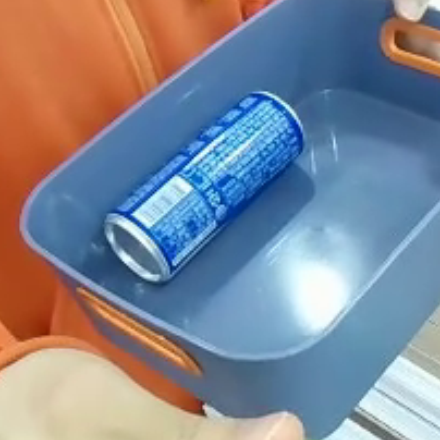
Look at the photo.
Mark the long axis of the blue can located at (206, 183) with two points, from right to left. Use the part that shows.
(291, 108) and (124, 262)
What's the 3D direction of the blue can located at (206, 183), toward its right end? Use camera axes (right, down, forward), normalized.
x=0.64, y=-0.63, z=0.44
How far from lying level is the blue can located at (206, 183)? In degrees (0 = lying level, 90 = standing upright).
2°
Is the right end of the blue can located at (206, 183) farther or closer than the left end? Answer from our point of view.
farther
